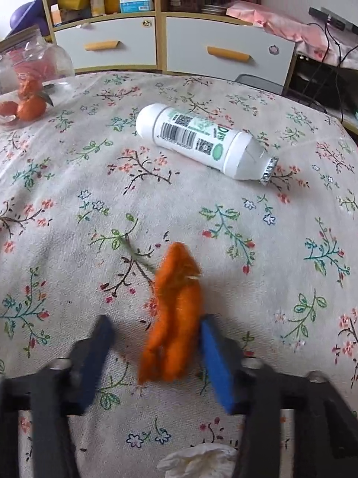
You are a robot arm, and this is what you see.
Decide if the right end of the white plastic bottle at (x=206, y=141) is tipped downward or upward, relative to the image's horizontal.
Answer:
Down.
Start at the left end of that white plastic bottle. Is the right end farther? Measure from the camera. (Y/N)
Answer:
N
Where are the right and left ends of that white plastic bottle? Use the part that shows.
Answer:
(x=271, y=175) and (x=137, y=116)
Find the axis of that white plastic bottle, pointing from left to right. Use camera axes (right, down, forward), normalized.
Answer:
x=0.85, y=0.50, z=-0.19
